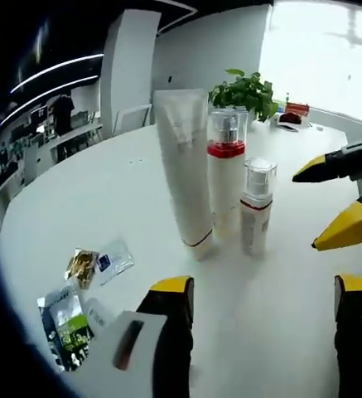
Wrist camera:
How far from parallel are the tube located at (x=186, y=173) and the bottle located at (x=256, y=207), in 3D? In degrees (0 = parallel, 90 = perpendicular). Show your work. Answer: Ends: upper (x=184, y=87); lower (x=202, y=258)
Axis, lower to upper (right, down, forward): (-0.16, -0.84, -0.51)
Other ends: upper (x=263, y=158); lower (x=250, y=255)
Other axis, lower to upper: (-0.10, -0.86, -0.50)
Result: 4°
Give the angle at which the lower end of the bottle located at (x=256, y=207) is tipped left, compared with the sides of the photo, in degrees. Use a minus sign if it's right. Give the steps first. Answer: Ends: lower (x=250, y=255); upper (x=263, y=158)
Result: 8
